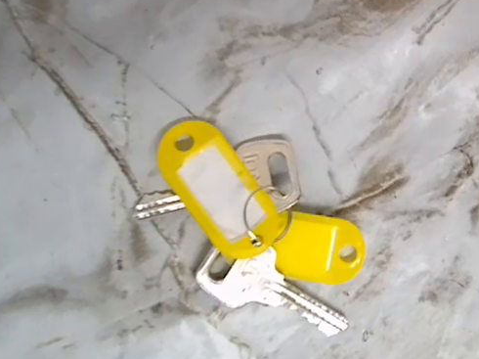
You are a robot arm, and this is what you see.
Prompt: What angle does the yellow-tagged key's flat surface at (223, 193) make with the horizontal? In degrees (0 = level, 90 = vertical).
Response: 16°

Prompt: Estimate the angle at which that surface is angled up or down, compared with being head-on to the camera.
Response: 13° up

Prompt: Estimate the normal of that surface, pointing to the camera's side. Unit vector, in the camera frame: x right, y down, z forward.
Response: [-0.12, -0.24, -0.96]

